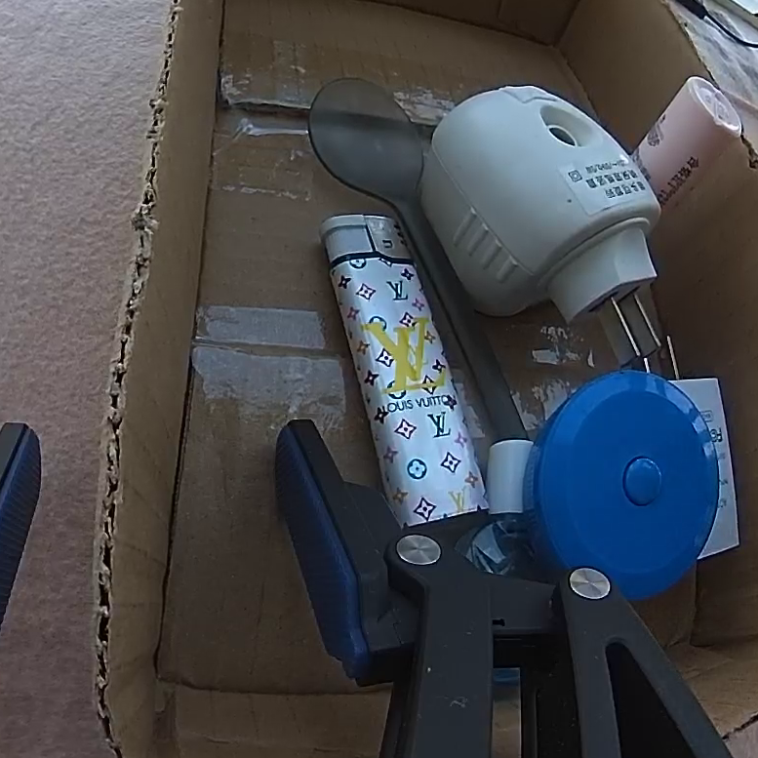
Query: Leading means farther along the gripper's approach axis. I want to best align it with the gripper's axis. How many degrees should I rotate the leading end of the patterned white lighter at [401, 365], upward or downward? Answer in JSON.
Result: {"turn": "down", "degrees": 39}
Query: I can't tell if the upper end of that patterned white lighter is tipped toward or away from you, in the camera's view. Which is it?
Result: Away
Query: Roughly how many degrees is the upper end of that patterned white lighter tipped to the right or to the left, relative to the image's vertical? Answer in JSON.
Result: {"direction": "left", "degrees": 15}
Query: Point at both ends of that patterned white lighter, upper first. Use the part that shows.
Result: [355, 209] and [437, 522]
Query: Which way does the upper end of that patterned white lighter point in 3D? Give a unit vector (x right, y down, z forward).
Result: x=-0.22, y=-0.89, z=0.39
